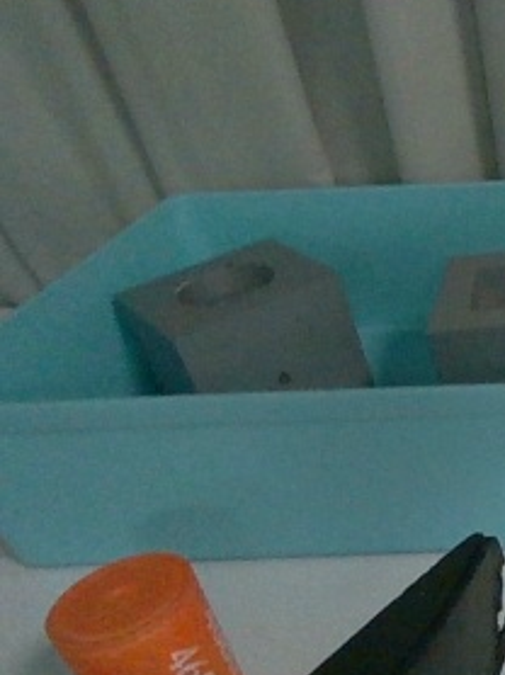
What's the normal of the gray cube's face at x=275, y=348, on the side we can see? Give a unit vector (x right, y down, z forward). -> (0.39, 0.31, -0.87)
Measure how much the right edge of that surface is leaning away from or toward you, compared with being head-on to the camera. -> 25° away from me
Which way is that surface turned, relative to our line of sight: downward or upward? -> Downward
